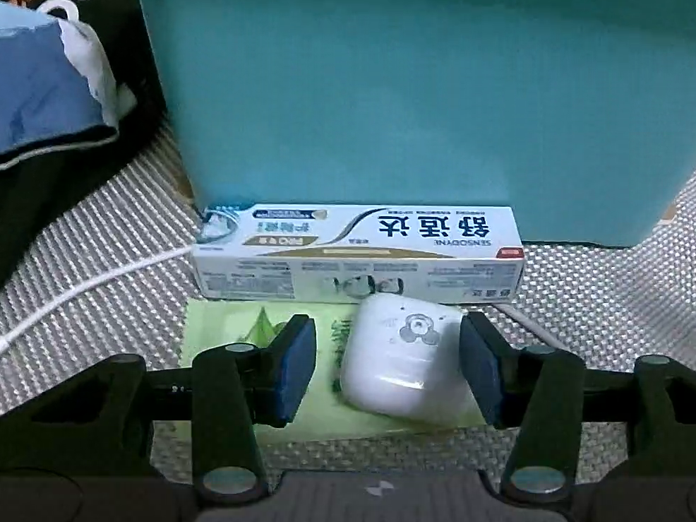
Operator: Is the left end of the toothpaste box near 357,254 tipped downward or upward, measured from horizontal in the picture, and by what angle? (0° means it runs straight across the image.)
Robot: upward by 1 deg
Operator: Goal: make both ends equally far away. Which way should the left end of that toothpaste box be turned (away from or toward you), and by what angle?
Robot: turn it toward me by 1 deg
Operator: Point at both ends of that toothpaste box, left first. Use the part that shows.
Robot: 191,250 and 524,254
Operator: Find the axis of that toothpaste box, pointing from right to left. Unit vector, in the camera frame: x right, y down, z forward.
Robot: (-1.00, -0.01, 0.04)
